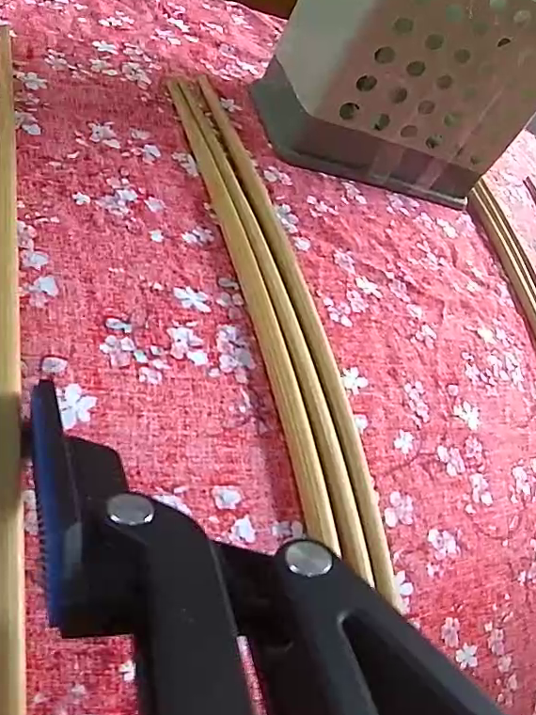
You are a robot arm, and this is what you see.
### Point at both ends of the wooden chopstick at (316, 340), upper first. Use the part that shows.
(199, 79) and (389, 612)

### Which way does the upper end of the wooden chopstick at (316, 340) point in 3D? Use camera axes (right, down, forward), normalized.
(-0.29, -0.87, 0.40)

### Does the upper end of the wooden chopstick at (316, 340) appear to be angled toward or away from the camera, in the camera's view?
Away

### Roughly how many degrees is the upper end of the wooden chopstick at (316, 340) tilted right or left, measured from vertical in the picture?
20 degrees left

